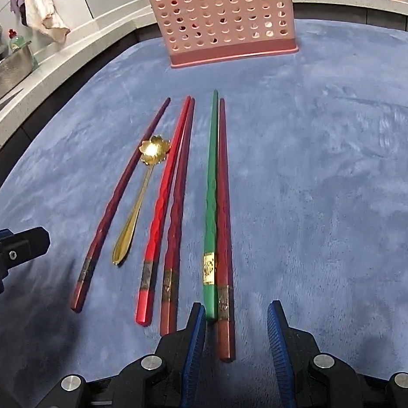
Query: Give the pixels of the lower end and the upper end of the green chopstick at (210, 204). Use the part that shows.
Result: (208, 319) and (216, 90)
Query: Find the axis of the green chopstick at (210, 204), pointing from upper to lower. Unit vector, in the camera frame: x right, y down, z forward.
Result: x=-0.04, y=0.76, z=-0.64
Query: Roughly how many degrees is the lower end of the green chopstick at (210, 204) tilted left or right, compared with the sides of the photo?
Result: left by 2 degrees
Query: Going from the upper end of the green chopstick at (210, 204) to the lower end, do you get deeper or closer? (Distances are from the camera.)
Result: closer
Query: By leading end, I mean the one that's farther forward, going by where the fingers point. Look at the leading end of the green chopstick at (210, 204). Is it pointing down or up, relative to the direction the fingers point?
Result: up
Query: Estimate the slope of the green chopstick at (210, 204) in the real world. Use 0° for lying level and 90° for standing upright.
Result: 1 degree
